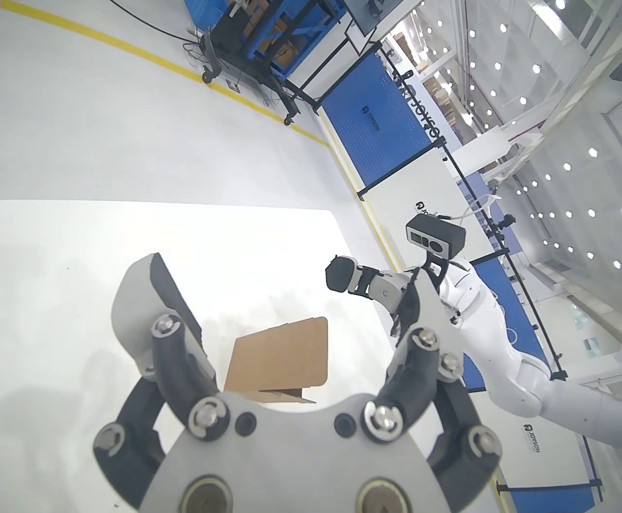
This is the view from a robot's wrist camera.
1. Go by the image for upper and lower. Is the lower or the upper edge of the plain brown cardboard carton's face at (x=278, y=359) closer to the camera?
lower
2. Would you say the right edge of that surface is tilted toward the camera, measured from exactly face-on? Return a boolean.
true
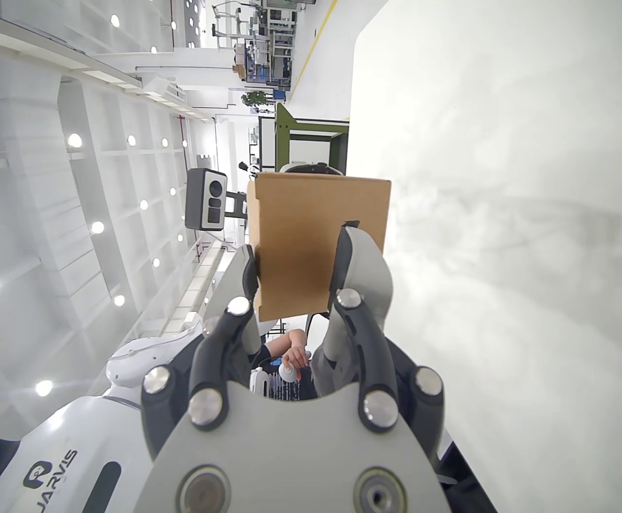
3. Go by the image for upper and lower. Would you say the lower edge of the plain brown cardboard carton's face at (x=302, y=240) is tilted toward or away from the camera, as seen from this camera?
away
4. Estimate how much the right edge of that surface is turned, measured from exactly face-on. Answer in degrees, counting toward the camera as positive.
-16
